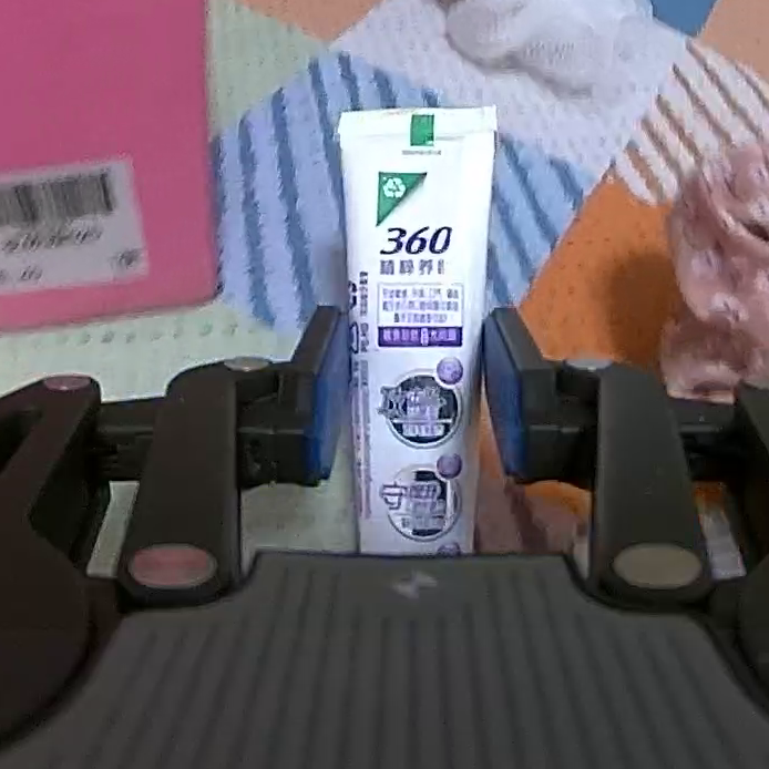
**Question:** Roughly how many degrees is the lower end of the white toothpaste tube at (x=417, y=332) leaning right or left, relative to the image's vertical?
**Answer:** 0 degrees

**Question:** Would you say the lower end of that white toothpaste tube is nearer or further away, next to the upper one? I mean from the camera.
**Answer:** Further away

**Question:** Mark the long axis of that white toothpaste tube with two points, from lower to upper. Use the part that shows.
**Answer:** (x=414, y=554) and (x=418, y=107)

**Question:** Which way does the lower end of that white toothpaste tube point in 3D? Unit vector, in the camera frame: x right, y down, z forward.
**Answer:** x=0.00, y=0.93, z=0.37

